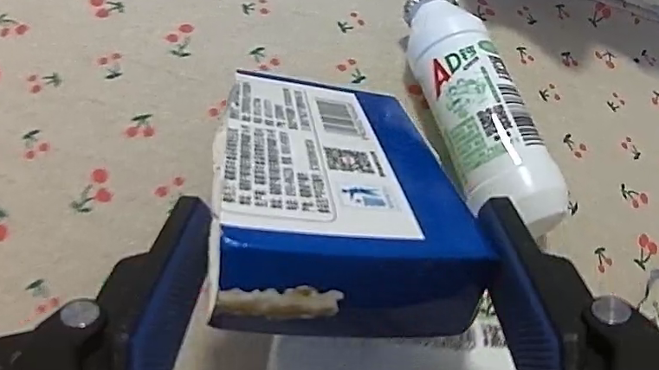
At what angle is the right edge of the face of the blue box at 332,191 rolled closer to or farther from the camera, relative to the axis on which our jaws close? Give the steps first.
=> Normal (right, down, forward): [0.20, -0.76, -0.62]
Line between the fingertips: [1.00, 0.01, -0.01]
Result: 12 degrees farther from the camera
